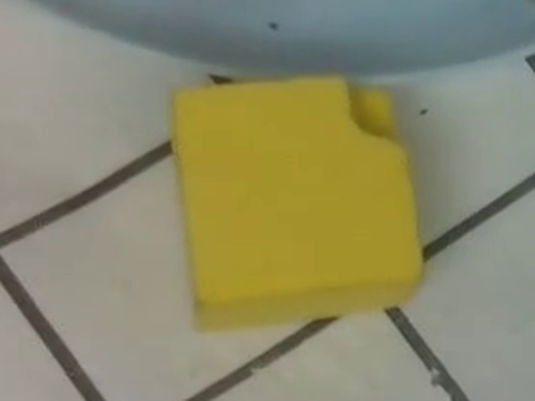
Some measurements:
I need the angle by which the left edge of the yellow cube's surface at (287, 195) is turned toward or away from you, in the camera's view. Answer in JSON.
{"direction": "toward", "degrees": 3}
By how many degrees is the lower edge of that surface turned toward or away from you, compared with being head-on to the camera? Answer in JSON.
{"direction": "toward", "degrees": 13}
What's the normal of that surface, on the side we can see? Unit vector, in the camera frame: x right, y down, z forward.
(0.04, -0.23, -0.97)
